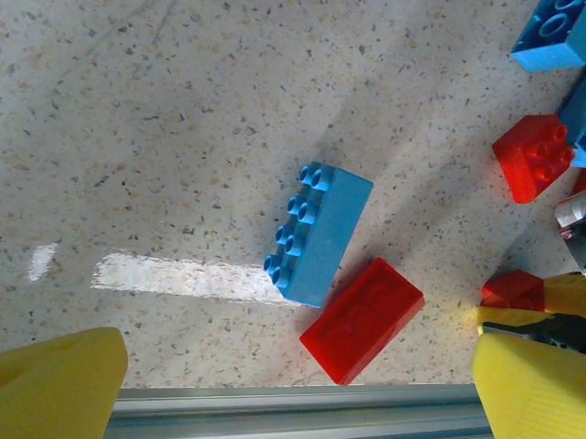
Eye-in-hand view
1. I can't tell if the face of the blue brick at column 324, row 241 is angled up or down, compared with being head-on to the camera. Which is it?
Down
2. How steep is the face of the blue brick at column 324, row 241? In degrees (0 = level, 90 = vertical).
2 deg
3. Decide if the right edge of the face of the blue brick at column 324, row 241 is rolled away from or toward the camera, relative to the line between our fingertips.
Away from the camera
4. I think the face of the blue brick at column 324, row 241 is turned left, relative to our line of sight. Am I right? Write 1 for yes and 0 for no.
0
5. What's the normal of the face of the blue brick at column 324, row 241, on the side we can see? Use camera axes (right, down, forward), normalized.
(0.29, 0.24, -0.93)
